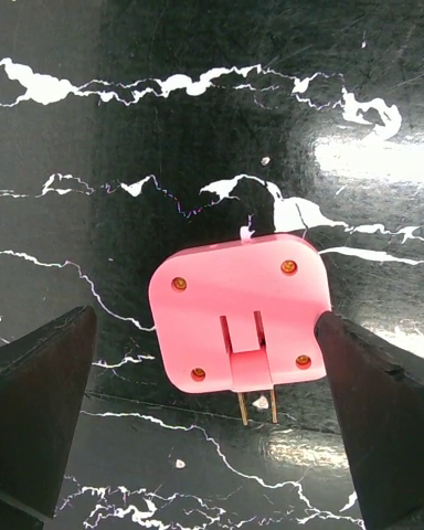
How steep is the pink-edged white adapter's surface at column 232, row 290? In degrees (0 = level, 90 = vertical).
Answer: 2 degrees
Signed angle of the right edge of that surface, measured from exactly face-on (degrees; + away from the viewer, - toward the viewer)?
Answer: -4
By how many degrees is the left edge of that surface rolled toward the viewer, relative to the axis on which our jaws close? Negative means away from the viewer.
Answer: -6
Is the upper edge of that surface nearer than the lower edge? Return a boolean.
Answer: true
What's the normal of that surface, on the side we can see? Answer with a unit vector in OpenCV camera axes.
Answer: [-0.11, 0.23, -0.97]
